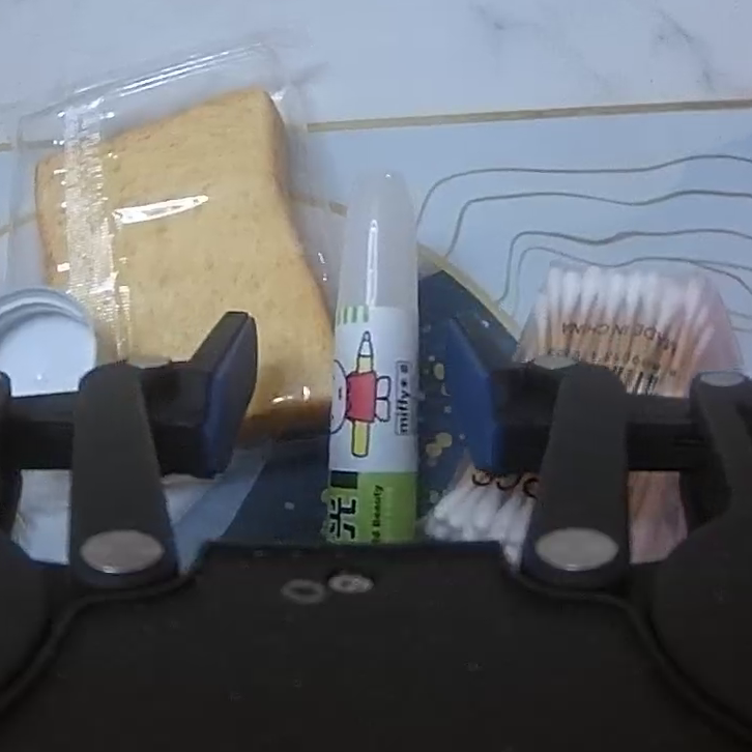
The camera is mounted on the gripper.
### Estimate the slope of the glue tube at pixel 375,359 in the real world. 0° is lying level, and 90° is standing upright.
18°.

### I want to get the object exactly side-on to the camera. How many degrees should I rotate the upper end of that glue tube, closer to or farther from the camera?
Turn it closer to the camera by 3°.

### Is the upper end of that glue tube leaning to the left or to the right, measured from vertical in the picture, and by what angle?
To the right by 2°.

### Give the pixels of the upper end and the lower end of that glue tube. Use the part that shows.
381,173 and 369,544

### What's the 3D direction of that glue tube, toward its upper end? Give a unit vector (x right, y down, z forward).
(0.03, -1.00, 0.03)

